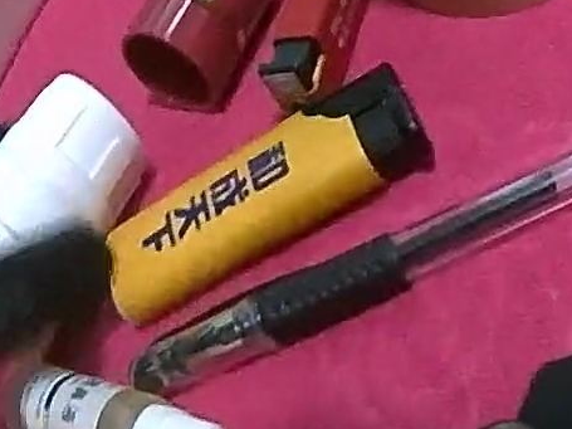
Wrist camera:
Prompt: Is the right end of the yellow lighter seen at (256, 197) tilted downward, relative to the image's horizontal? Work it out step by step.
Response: Ends: right (413, 107); left (107, 290)
Result: No.

